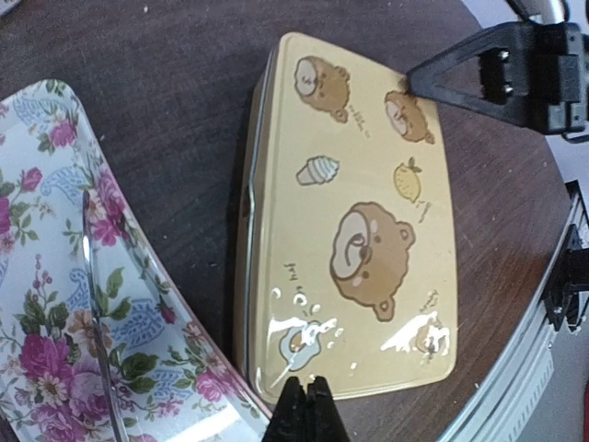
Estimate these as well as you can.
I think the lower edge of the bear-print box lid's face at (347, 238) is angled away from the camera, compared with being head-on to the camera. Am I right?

Nope.

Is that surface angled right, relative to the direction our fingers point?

Yep.

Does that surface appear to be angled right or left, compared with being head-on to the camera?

Right.

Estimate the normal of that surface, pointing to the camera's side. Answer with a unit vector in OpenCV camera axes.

x=0.36, y=-0.21, z=-0.91

